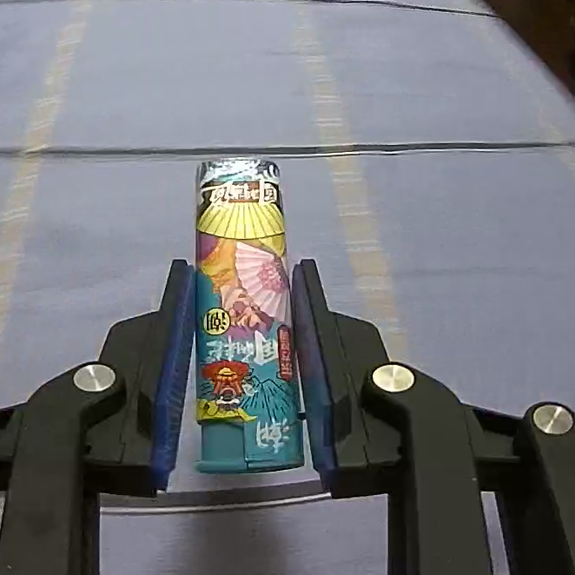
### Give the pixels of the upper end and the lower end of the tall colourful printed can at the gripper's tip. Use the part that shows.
[236, 159] and [254, 473]

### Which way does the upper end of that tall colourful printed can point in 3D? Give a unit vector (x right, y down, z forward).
x=-0.09, y=-0.93, z=0.35

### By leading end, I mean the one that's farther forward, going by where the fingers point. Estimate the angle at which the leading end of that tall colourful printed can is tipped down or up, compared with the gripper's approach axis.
Up by 38 degrees

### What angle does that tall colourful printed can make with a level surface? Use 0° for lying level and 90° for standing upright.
10 degrees

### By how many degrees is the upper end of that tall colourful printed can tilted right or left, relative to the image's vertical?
Left by 3 degrees

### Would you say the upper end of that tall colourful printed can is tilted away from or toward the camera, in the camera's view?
Away from the camera

